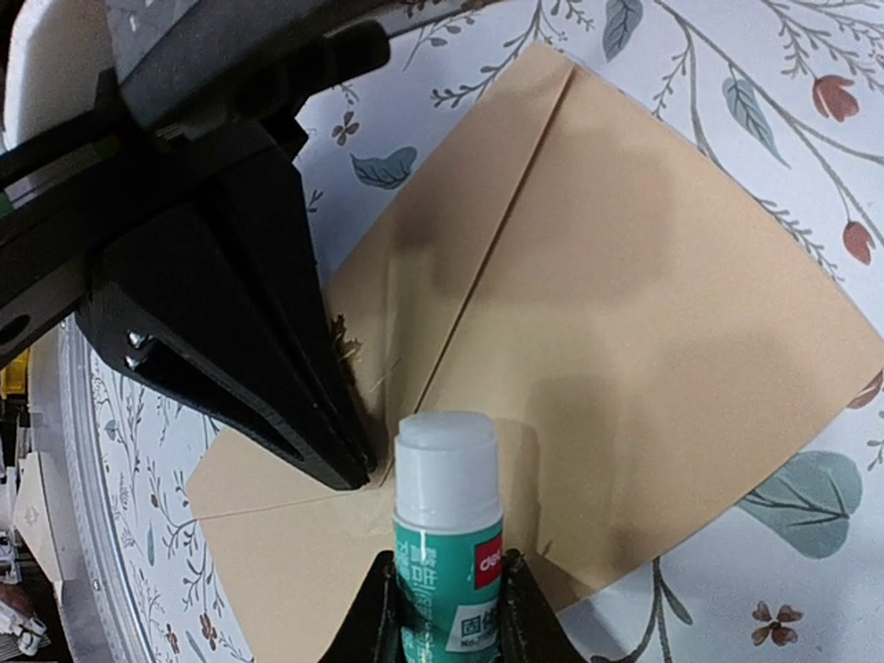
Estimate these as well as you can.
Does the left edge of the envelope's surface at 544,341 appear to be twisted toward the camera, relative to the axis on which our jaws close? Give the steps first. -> Normal (right, down, forward): x=-0.57, y=-0.11, z=-0.82
Line between the fingertips: x=1.00, y=-0.02, z=-0.01
Result: no
